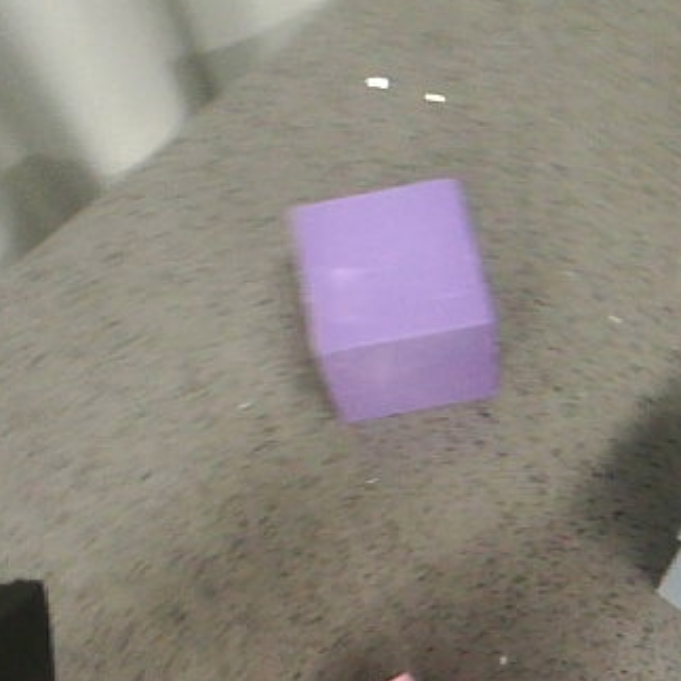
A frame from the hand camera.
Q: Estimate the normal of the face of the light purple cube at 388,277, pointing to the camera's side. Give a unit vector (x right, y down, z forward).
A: (-0.13, -0.46, -0.88)
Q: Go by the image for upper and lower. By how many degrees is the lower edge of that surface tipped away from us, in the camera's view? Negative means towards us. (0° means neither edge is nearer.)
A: -31
